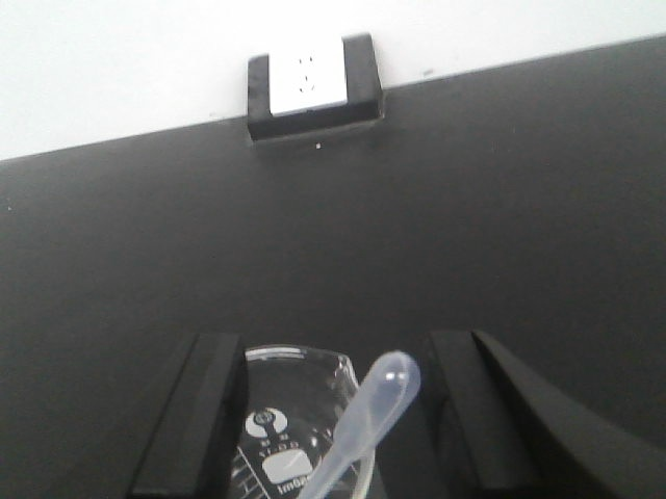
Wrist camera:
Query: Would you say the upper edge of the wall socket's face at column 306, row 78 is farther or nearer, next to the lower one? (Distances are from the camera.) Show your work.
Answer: Normal (right, down, forward): (-0.22, -0.36, -0.91)
Result: Farther.
